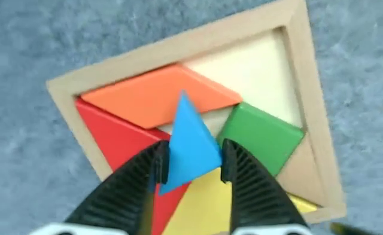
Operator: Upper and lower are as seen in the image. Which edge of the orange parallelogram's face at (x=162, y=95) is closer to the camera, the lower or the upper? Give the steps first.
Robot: Normal (right, down, forward): [-0.08, 0.46, -0.88]
Result: The upper edge
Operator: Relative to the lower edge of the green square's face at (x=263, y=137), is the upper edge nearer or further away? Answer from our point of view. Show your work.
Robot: Normal (right, down, forward): [-0.08, 0.45, -0.89]
Result: Nearer
